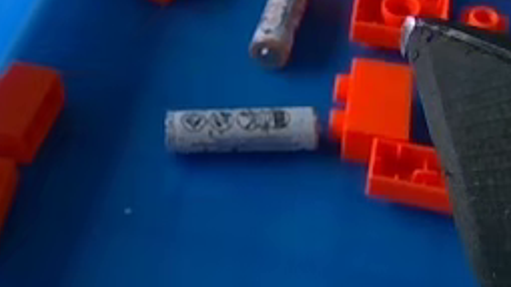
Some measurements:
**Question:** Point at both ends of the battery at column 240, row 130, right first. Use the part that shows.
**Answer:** column 318, row 129 and column 165, row 131

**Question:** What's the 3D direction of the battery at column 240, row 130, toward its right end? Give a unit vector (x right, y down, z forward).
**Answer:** (1.00, -0.03, -0.03)

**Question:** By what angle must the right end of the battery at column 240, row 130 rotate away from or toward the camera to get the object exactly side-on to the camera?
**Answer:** Turn it 3° away from the camera

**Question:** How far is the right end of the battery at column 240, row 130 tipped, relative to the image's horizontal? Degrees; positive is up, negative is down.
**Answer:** 1

